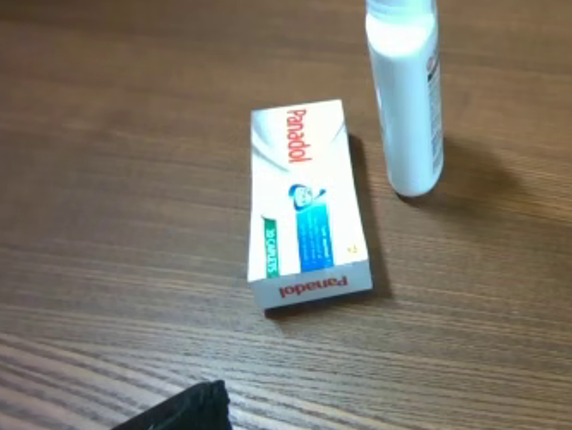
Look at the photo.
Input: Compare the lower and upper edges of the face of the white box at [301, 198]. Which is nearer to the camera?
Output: The lower edge
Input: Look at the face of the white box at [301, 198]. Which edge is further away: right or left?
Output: The left edge
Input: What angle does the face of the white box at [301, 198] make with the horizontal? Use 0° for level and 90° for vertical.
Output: 2 deg
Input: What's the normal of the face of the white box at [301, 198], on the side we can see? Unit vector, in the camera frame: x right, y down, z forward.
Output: (-0.26, -0.66, -0.71)
